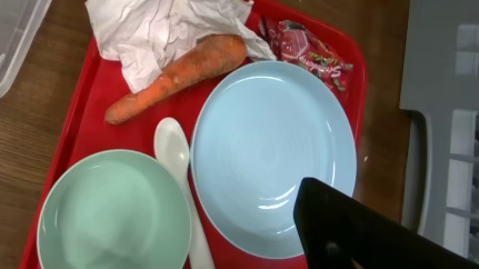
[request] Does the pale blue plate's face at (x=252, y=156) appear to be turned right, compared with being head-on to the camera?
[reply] Yep
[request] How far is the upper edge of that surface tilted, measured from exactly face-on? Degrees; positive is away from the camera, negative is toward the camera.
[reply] -5
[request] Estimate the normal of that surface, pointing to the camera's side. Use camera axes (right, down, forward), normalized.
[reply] (0.55, 0.03, -0.84)
